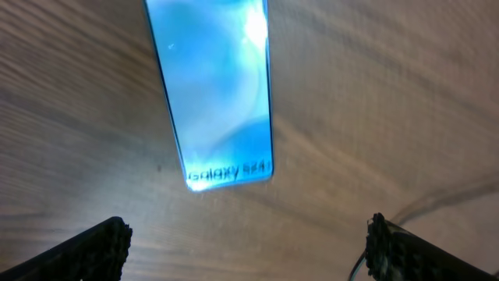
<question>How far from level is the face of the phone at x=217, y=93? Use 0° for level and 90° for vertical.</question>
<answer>2°</answer>
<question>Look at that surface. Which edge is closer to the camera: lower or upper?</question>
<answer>upper</answer>
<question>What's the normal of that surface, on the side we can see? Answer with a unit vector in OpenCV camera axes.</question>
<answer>[0.14, 0.41, -0.90]</answer>
